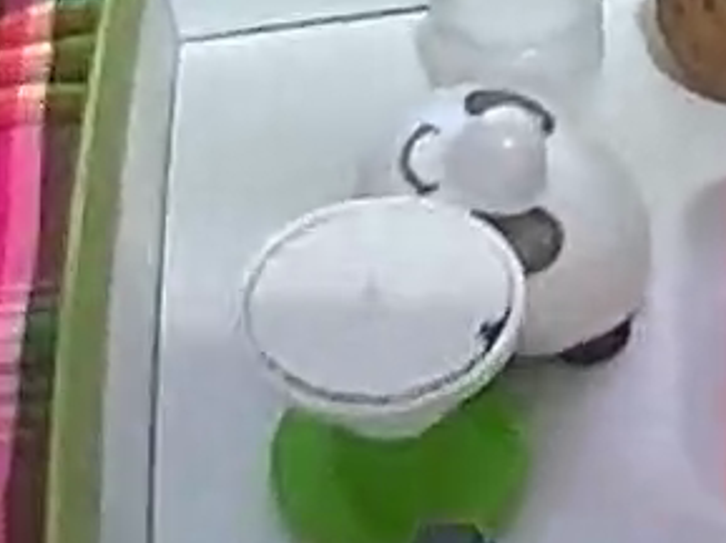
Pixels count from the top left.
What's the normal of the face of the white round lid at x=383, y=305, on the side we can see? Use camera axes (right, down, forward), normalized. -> (-0.11, -0.69, -0.72)
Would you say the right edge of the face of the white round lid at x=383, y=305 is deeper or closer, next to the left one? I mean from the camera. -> Closer.
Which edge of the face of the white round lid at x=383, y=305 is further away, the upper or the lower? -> Upper.
